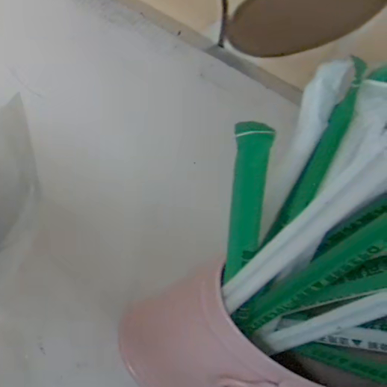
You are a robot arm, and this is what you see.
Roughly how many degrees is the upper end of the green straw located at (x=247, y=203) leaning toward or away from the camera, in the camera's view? toward by 36°
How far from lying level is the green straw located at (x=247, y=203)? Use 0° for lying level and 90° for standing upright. 57°
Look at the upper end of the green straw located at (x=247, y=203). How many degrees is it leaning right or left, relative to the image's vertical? right by 8°
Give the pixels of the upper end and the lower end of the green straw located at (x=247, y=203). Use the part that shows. (x=258, y=121) and (x=236, y=282)
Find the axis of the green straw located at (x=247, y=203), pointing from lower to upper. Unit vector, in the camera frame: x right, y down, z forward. [0.04, -0.82, -0.57]
